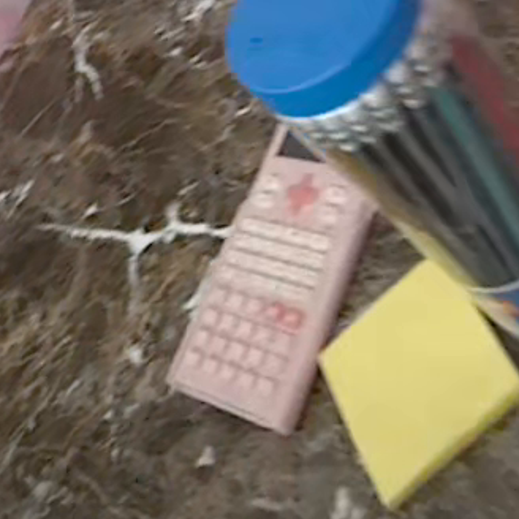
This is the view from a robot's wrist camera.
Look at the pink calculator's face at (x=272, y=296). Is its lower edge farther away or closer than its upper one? Closer.
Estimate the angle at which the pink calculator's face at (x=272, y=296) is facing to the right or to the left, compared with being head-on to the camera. 38 degrees left.
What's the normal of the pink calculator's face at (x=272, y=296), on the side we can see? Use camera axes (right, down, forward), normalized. (-0.57, -0.41, -0.71)
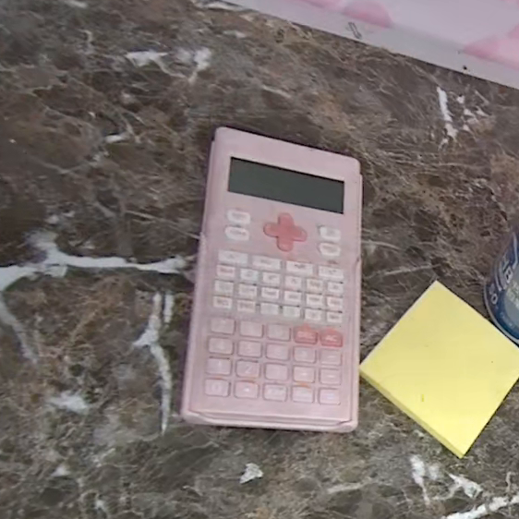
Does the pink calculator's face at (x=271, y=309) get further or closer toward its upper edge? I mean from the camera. Further.
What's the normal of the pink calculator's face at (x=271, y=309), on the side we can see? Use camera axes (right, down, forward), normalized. (0.02, -0.52, -0.85)
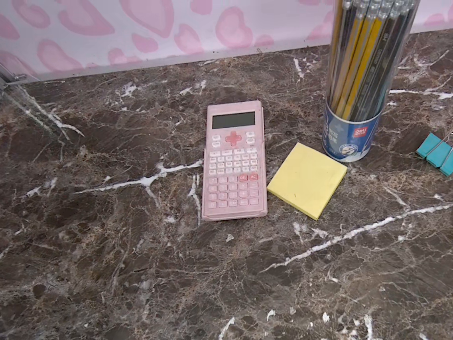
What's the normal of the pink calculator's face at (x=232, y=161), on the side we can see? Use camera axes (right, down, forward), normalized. (-0.26, -0.54, -0.80)
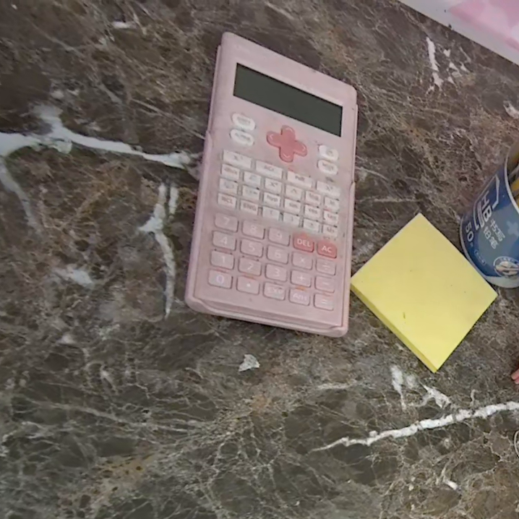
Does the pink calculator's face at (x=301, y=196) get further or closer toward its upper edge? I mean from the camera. Further.
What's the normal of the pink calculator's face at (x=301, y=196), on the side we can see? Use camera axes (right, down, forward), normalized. (0.09, -0.47, -0.88)
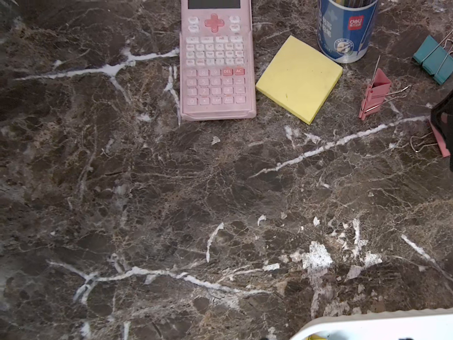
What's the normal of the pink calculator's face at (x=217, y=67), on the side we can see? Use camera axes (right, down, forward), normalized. (-0.32, -0.29, -0.90)
